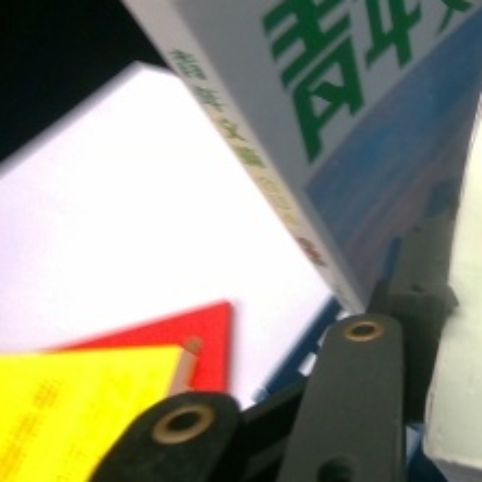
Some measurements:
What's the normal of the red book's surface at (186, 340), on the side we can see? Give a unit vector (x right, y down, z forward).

x=-0.47, y=-0.56, z=-0.68

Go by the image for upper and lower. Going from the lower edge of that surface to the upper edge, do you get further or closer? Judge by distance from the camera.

further

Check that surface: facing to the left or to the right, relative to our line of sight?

to the left

